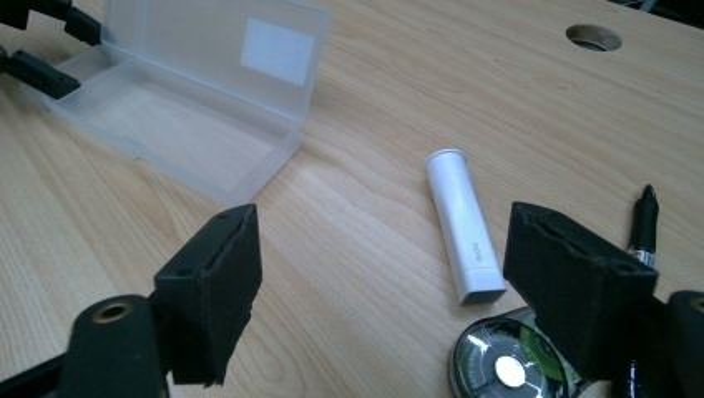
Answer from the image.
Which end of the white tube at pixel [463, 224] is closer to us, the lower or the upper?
lower
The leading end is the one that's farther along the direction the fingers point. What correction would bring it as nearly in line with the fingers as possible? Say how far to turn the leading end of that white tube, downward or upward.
turn it 37° down
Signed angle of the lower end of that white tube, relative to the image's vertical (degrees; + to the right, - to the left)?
16
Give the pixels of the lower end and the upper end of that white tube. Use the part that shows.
[486, 303] and [441, 149]
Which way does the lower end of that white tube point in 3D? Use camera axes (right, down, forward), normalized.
x=0.08, y=0.82, z=-0.57
